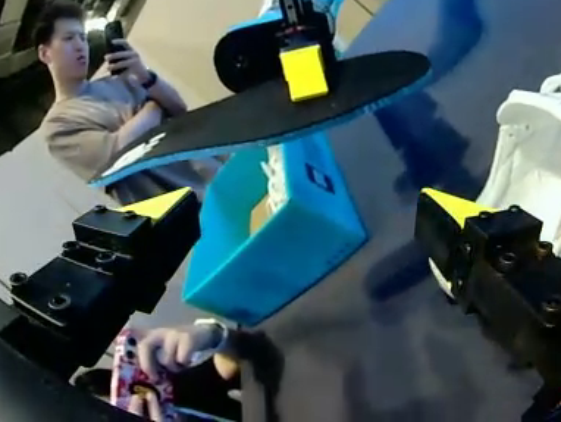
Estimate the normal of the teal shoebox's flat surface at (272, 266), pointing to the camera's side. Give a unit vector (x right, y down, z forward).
x=0.07, y=0.64, z=-0.77

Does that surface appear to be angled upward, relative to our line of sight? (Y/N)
N

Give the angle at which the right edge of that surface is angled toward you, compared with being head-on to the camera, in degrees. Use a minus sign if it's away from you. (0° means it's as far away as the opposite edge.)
-5

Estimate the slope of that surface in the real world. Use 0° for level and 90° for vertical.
89 deg

